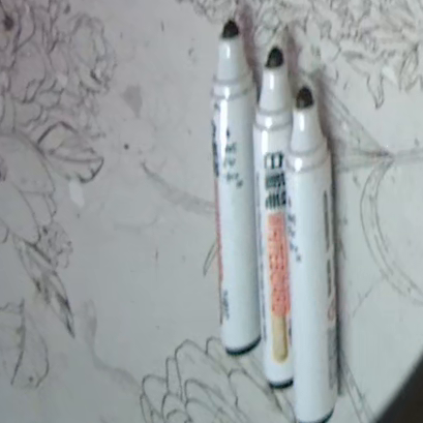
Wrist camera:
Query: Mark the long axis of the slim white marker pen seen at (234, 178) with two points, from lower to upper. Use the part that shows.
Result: (240, 355) and (229, 21)
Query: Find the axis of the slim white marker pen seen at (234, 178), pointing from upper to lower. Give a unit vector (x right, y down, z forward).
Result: (0.13, 0.78, 0.61)
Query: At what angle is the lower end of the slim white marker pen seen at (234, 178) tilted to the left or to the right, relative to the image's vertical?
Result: To the right by 2°.
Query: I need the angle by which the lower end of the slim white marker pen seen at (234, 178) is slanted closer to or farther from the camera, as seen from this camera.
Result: Farther from the camera by 37°.
